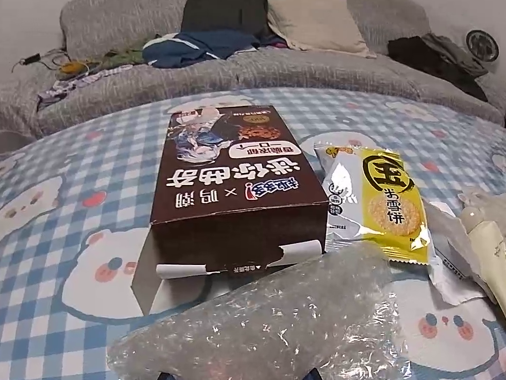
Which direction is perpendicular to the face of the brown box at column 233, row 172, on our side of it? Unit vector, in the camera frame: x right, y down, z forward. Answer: [-0.03, -0.80, -0.60]
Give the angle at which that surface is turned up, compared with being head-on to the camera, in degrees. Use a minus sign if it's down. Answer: 57
